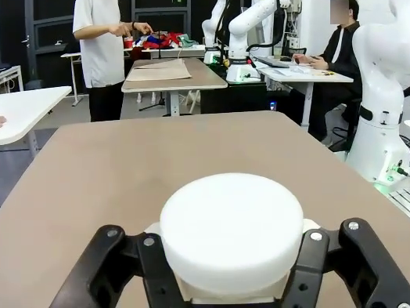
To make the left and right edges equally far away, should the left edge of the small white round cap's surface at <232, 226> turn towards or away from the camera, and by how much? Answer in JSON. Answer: {"turn": "towards", "degrees": 5}
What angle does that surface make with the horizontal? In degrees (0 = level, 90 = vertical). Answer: 5°
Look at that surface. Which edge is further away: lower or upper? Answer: the upper edge
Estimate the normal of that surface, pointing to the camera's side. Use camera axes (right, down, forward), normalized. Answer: x=-0.10, y=-0.88, z=-0.47
